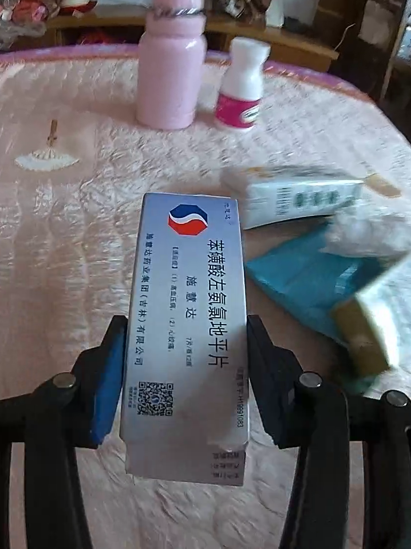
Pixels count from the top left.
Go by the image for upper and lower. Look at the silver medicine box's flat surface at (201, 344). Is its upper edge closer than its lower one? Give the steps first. Normal (right, down, forward): [0.12, -0.42, -0.90]
Result: No
